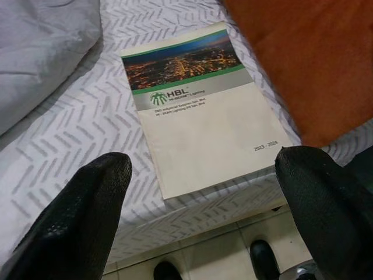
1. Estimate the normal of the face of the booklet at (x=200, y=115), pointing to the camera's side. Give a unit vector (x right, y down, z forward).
[0.02, -0.46, -0.89]
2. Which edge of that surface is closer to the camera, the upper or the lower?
Lower.
